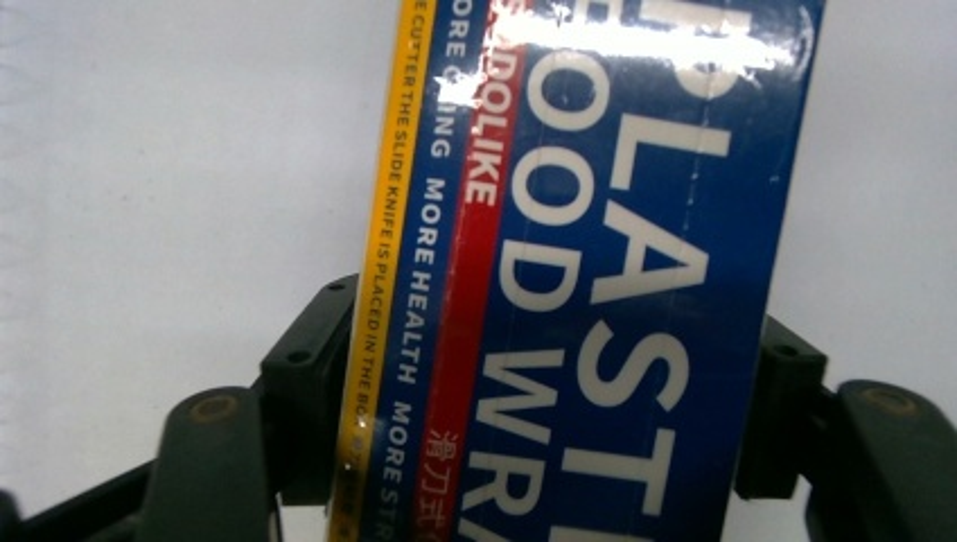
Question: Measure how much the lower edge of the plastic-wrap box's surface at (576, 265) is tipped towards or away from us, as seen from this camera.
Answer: away by 3 degrees

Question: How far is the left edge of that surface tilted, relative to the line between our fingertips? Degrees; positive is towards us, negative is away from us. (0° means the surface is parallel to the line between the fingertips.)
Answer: -4

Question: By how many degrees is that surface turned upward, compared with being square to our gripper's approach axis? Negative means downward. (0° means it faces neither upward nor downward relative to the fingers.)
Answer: 13

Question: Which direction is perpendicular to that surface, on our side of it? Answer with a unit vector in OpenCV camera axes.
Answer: [-0.06, 0.07, -1.00]

